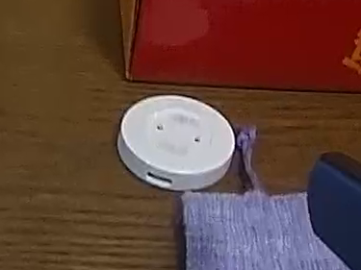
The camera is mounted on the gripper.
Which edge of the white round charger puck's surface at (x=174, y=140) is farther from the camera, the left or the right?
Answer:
right
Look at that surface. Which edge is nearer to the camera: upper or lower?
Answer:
lower
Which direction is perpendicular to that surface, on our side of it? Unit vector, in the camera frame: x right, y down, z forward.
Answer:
x=0.18, y=-0.72, z=-0.67
